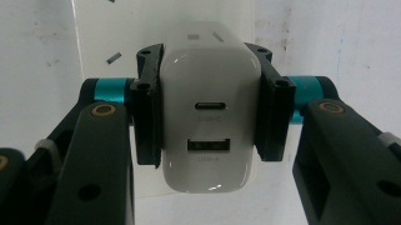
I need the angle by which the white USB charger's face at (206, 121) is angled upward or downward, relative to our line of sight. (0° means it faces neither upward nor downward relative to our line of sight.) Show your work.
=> Normal (right, down, forward): [0.08, 0.40, -0.91]
Result: 25° downward
